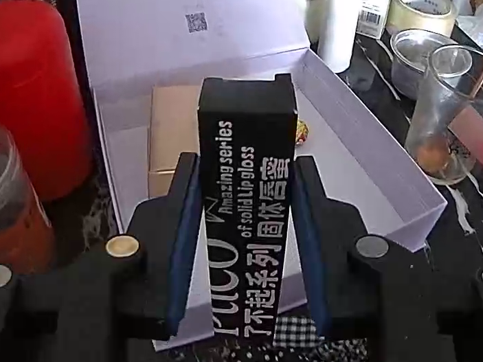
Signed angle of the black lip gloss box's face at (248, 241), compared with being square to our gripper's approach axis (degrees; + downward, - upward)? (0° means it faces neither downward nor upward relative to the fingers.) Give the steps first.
Normal (right, down, forward): x=-0.02, y=0.64, z=-0.77
Fingers: x=-0.01, y=-0.53, z=0.85
Result: 8

